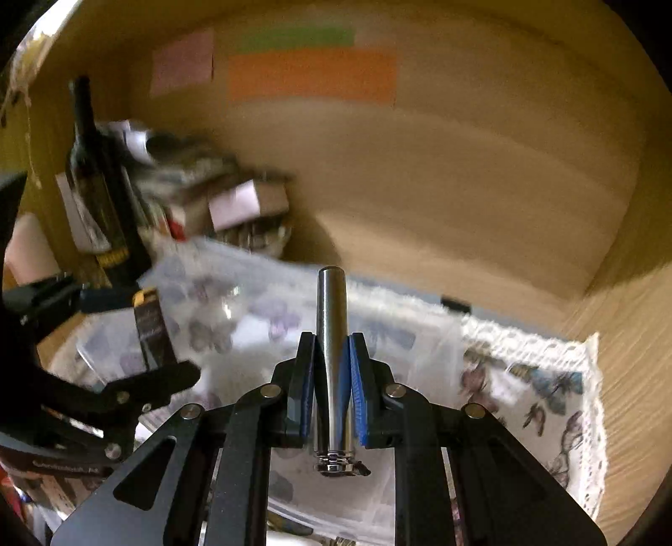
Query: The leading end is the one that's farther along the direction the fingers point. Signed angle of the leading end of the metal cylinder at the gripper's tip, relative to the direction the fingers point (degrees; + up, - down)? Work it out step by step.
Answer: Ends: upper (332, 266); lower (332, 475)
Axis, lower to upper (right, down, forward): [-0.01, -0.75, 0.66]
Fingers: [-0.03, -0.23, 0.97]
Result: 35
